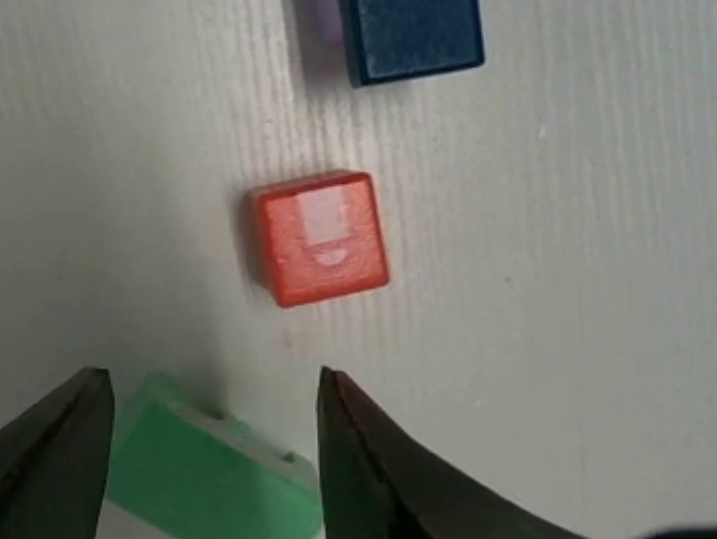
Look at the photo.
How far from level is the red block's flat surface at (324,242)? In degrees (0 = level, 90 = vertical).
2°.
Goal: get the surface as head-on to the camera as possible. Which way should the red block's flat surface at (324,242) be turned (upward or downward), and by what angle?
Turn it upward by 5°.
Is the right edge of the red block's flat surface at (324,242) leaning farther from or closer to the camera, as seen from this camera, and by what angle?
Farther from the camera by 10°.
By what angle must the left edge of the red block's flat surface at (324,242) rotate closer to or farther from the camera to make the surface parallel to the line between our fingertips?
Turn it farther from the camera by 4°.
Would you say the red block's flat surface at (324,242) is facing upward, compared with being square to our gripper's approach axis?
Yes.
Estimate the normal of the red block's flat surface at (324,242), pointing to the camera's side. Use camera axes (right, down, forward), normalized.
[0.21, 0.12, -0.97]
